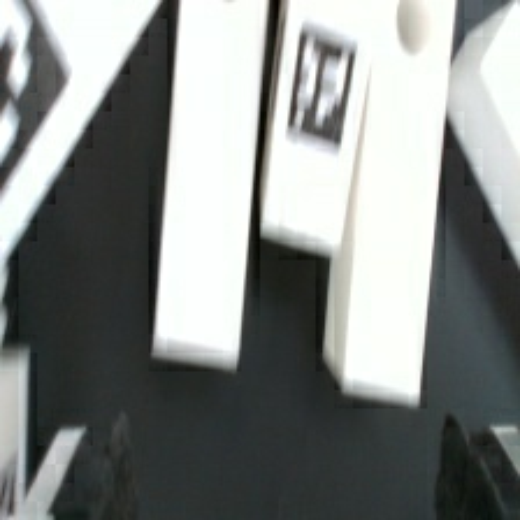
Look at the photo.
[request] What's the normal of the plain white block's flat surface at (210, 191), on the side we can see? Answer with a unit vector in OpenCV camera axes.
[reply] (0.09, 0.08, -0.99)
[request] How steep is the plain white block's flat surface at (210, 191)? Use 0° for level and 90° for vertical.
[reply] 1 deg.
